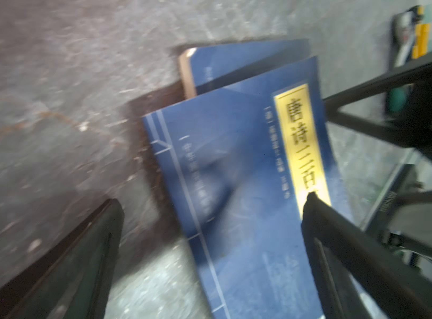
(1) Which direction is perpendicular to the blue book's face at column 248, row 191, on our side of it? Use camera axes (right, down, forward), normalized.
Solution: [0.52, 0.04, -0.85]
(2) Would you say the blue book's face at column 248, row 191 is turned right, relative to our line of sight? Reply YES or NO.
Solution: YES
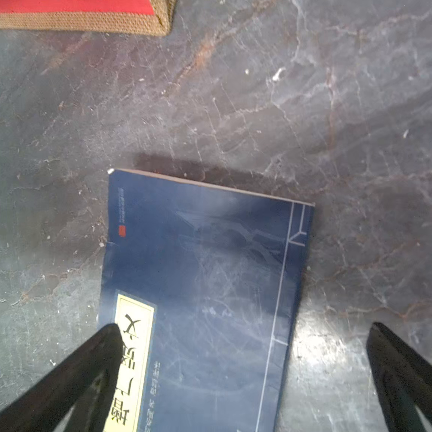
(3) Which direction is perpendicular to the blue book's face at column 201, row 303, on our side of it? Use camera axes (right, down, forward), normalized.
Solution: [-0.45, 0.07, -0.89]
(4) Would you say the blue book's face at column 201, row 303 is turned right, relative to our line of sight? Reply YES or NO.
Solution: NO
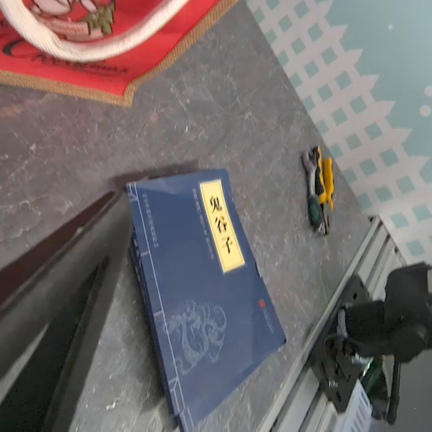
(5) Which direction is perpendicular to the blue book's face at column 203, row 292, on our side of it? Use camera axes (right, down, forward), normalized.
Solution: [0.65, -0.26, -0.71]
